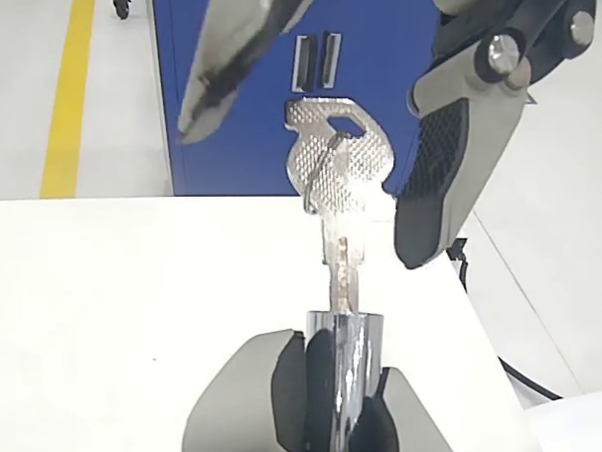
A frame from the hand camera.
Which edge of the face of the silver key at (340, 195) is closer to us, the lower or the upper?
Lower
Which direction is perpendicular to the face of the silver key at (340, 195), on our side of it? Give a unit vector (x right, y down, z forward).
(-0.01, -0.29, -0.96)
